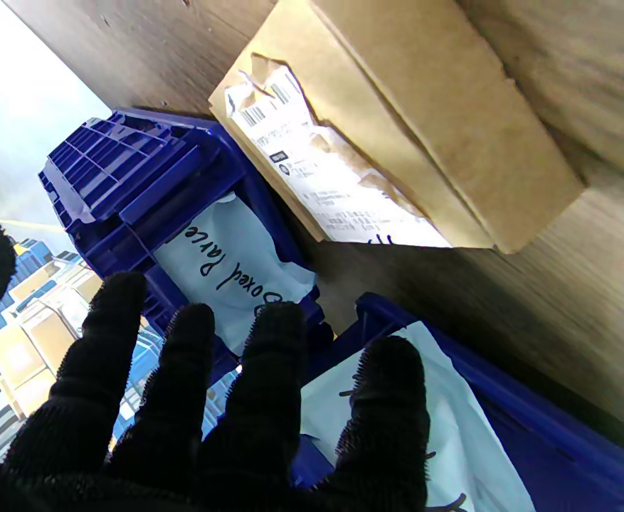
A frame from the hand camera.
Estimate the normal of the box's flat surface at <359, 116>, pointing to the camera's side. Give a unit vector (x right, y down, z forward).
(-0.69, 0.66, -0.31)
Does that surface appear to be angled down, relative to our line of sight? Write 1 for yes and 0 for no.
1
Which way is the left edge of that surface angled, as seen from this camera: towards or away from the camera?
Away from the camera.
